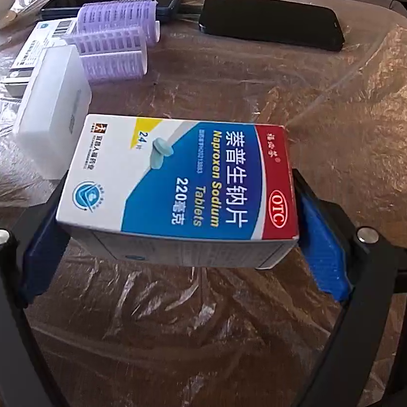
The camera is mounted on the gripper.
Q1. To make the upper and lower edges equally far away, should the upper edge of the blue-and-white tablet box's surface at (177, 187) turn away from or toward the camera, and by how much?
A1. Turn it toward the camera by 21 deg

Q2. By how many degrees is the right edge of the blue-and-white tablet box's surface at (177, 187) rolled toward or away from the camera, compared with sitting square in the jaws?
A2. 0 deg

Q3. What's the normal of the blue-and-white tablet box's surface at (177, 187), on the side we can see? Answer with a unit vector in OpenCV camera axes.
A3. [0.06, -0.31, -0.95]

